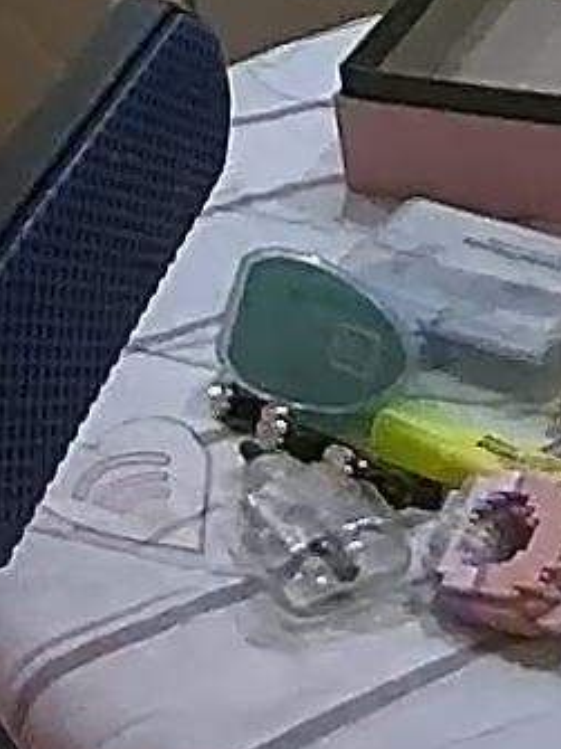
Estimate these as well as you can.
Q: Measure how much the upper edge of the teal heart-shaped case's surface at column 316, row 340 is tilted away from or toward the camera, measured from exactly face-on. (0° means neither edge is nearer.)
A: 0°
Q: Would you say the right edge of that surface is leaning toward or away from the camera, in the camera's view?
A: toward
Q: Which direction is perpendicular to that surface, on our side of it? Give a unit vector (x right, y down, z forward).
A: [-0.42, 0.03, -0.91]
